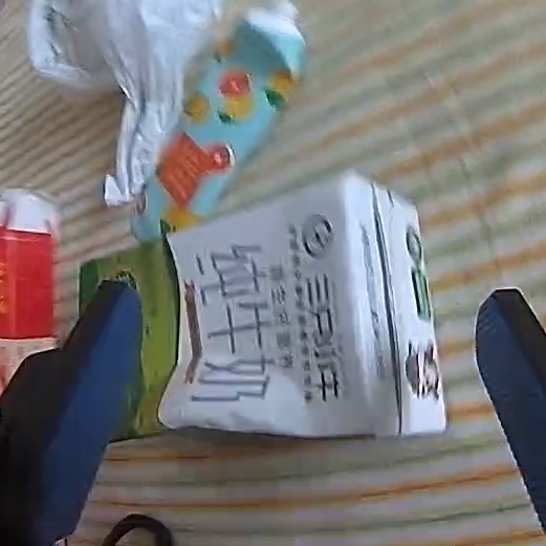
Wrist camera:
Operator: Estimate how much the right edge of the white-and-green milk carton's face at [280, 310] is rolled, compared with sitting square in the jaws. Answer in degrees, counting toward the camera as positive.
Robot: 38
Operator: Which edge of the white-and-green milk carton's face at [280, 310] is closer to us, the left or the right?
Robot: Right.
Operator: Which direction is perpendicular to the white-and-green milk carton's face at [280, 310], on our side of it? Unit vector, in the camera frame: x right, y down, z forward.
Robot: [-0.64, -0.04, -0.77]
